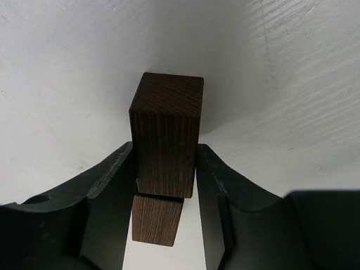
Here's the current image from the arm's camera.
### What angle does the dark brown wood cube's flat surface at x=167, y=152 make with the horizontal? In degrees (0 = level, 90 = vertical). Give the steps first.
Normal (right, down, forward): [-0.14, 0.68, -0.72]
Up: [-0.10, 0.71, -0.70]
Result: 3°

